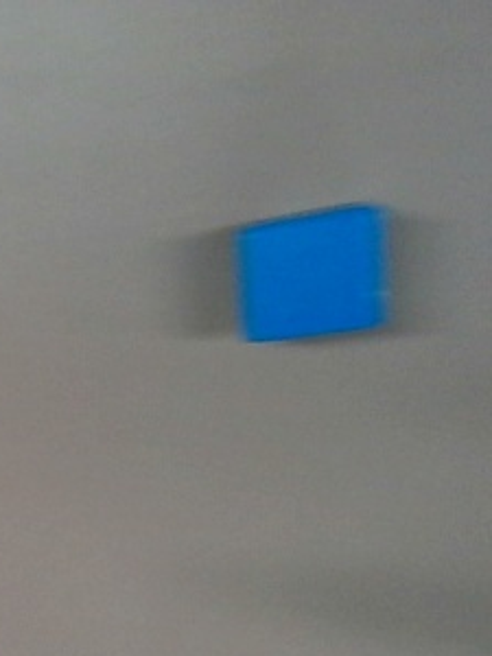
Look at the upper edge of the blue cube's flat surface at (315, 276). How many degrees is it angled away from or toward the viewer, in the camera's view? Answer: 5 degrees toward the viewer
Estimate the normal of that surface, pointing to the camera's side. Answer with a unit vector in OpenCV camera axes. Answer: [-0.02, 0.14, -0.99]
